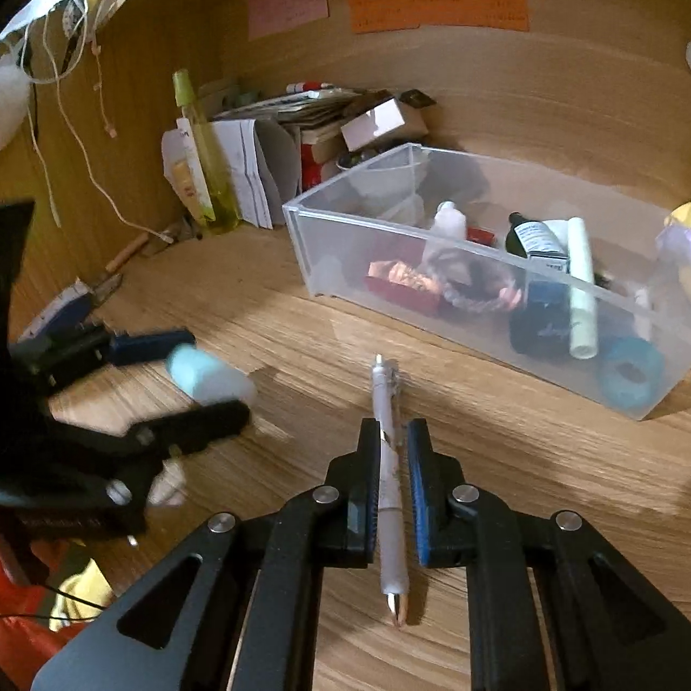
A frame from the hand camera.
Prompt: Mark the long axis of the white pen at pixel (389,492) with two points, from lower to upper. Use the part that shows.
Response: (398,627) and (382,354)

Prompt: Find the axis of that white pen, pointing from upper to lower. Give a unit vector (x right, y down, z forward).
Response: (-0.04, 0.72, -0.69)

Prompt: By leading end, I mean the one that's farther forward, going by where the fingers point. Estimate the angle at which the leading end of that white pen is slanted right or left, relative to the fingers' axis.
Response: 3 degrees left

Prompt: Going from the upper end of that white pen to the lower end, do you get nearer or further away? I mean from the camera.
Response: Nearer

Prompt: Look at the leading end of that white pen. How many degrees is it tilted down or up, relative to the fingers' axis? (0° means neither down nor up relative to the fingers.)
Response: 32 degrees up

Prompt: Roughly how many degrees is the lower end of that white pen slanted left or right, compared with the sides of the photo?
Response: 3 degrees right

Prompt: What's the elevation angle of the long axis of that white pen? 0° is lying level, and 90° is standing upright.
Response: 1 degree

